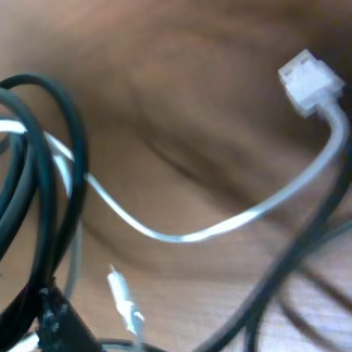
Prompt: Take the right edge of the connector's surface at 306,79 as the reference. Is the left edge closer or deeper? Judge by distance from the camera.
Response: Deeper

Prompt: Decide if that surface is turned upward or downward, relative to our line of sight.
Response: Upward

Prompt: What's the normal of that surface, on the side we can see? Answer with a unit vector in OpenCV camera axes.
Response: (-0.48, -0.08, -0.87)

